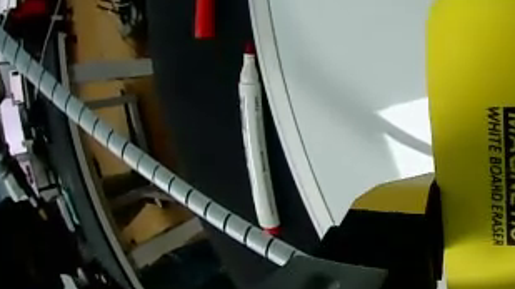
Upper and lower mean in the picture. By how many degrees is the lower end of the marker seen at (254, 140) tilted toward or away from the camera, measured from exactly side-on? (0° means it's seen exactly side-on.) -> Away from the camera by 19°.
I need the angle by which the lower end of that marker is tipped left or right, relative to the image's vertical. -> Right by 7°.
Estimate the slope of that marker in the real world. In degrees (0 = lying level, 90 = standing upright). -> 1°.
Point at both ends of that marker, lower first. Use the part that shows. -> (272, 235) and (249, 44)
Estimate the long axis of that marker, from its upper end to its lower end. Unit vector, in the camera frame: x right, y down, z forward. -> (0.08, 0.95, 0.31)
